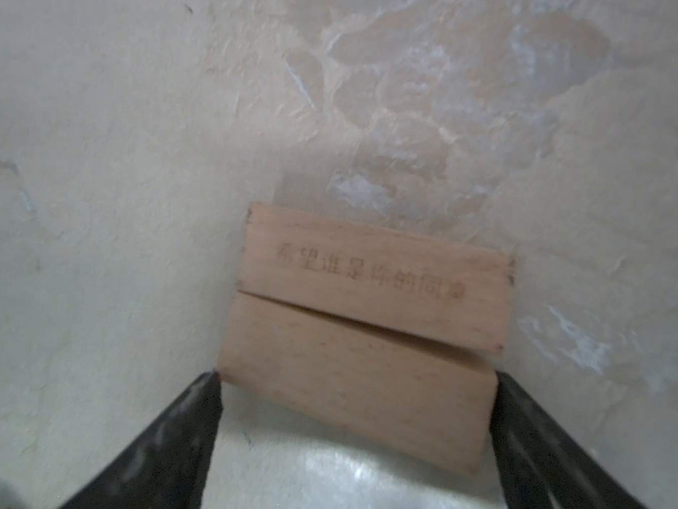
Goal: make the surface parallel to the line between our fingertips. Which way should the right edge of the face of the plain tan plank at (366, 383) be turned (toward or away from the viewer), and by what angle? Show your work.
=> Normal (right, down, forward): x=-0.21, y=0.07, z=-0.98
Line between the fingertips: x=1.00, y=0.00, z=-0.03
Result: turn it 10° away from the viewer
